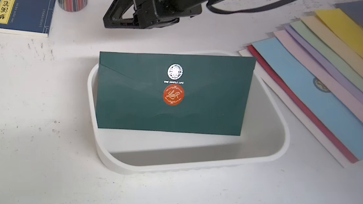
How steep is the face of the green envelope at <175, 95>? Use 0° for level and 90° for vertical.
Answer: 42°.
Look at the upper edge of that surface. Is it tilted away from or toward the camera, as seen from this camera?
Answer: Toward.
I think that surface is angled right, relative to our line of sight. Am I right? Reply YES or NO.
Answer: YES
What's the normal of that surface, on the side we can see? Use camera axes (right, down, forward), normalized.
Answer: (0.42, 0.20, -0.89)
